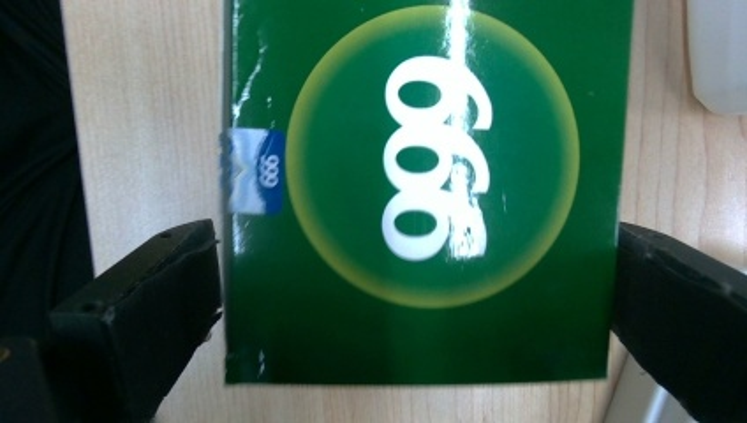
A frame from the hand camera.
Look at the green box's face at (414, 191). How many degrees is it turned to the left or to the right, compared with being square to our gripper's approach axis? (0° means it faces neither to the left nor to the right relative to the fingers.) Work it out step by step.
Normal (right, down, forward): [0.06, 0.08, -0.99]
Fingers: [-0.01, -0.31, 0.95]
Result: 3° to the right.
